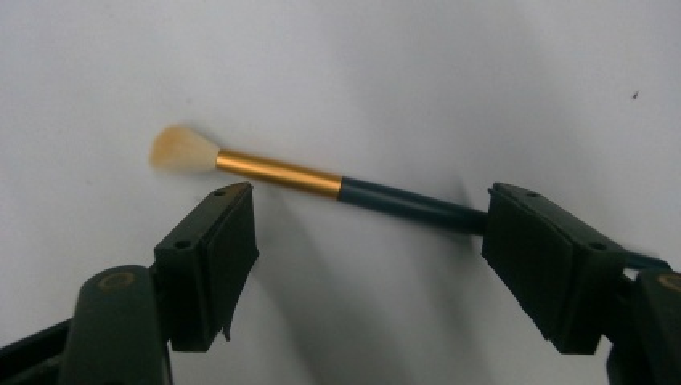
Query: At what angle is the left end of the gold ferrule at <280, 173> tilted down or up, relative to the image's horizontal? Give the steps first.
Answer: Ends: left <216, 158>; right <340, 187>
Result: Up by 13°
